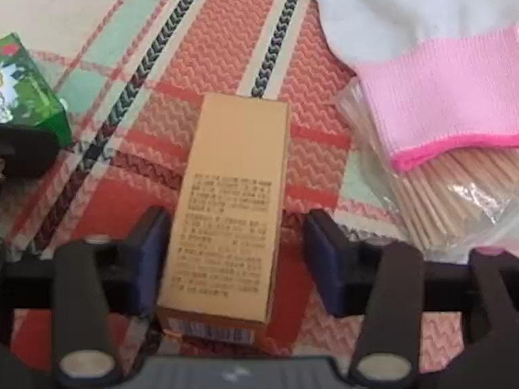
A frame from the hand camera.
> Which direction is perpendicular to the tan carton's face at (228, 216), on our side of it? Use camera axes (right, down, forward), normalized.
x=0.02, y=-0.53, z=-0.84
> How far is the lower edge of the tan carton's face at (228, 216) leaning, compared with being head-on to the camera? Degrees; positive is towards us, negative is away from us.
30
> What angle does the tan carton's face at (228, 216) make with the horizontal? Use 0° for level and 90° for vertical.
2 degrees
